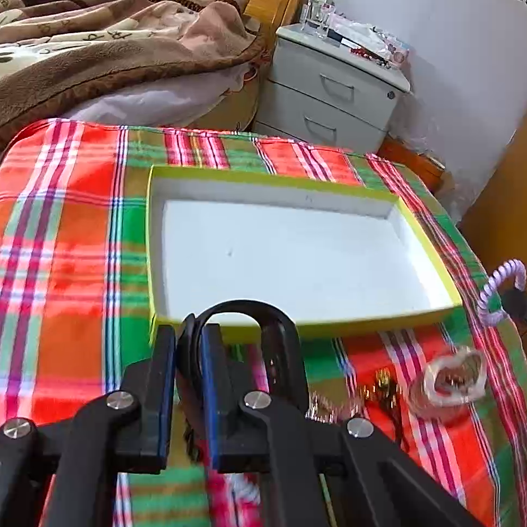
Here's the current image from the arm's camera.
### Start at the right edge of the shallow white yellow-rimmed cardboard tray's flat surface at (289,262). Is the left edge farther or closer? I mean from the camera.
Closer.

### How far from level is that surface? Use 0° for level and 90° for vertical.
0 deg.

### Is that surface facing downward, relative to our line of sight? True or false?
False.

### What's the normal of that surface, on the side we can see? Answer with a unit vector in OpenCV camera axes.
[0.33, -0.62, -0.71]

